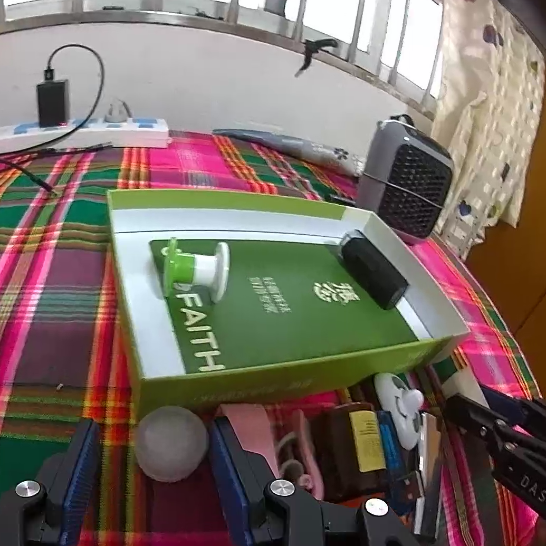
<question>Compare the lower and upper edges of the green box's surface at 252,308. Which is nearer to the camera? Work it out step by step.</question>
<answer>Normal (right, down, forward): [0.33, -0.76, -0.56]
Result: lower</answer>
